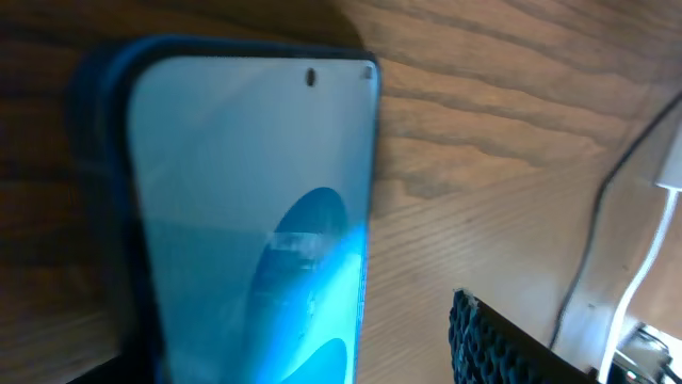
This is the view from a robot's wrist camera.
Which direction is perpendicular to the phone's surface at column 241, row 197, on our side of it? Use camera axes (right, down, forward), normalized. [0.66, 0.23, -0.72]
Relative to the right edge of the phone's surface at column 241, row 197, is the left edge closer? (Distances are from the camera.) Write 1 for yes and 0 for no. 1
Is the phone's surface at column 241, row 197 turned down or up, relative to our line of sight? Down
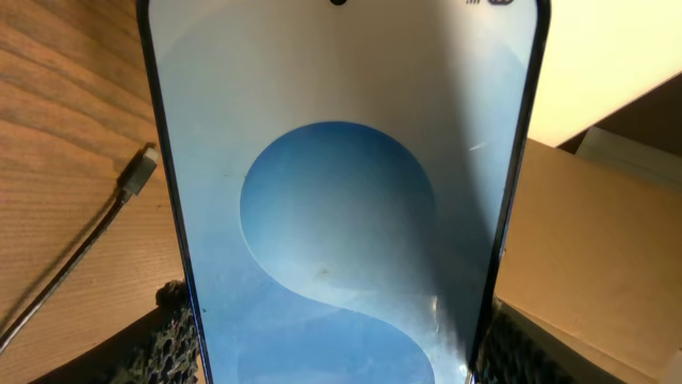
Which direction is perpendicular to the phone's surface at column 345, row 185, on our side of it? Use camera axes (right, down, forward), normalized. [-0.03, 0.33, -0.94]
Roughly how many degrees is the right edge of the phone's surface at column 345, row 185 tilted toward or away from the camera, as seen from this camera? 1 deg toward the camera
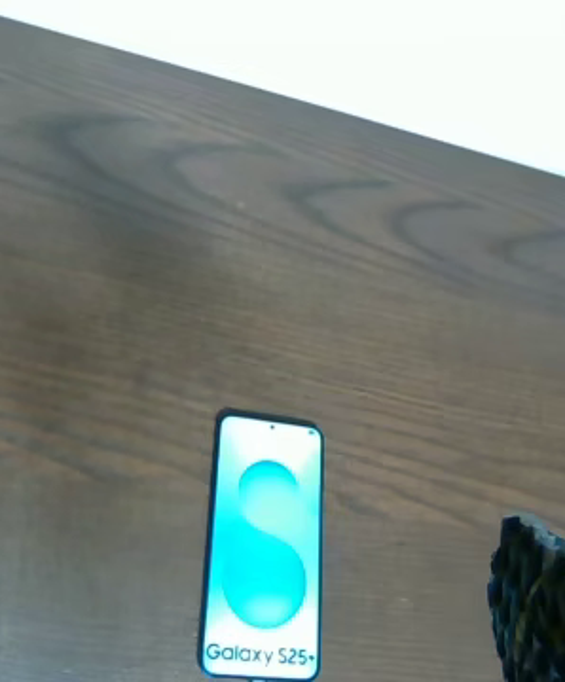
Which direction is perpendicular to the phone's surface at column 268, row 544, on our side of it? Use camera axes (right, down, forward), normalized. [0.36, -0.35, -0.86]
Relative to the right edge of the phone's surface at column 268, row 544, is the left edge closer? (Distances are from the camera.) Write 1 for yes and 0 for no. 1
